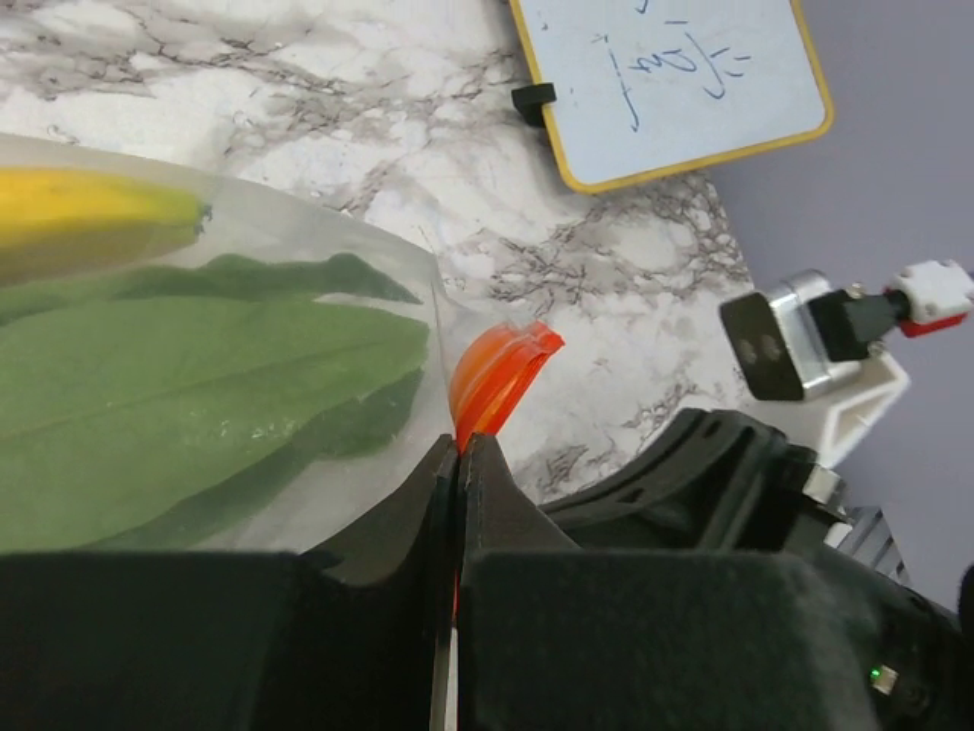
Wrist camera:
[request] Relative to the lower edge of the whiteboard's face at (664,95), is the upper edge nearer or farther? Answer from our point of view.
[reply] Farther.
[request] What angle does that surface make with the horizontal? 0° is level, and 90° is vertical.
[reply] 33°.
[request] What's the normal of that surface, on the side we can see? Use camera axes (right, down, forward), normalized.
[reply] [0.03, -0.12, -0.99]
